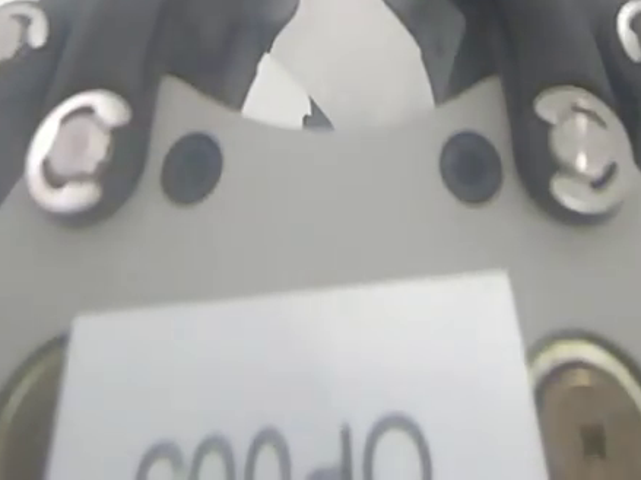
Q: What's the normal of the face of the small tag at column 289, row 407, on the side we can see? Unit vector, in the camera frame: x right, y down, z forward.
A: [0.00, -0.30, -0.95]
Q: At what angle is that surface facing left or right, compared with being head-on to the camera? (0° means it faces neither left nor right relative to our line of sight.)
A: 2° left.
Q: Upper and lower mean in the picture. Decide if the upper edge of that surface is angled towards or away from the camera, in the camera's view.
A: Away.
